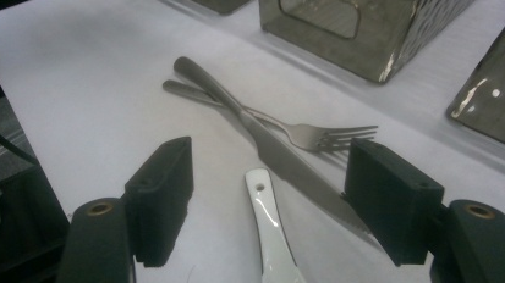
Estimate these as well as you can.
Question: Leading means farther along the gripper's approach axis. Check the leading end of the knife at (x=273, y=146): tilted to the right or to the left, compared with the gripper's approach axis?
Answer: left

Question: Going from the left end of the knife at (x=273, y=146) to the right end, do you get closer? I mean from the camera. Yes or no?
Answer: yes

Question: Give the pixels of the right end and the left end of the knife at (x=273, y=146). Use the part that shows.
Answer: (x=374, y=247) and (x=180, y=55)

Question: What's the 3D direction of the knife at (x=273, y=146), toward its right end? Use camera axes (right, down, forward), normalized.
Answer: (0.61, 0.64, -0.47)

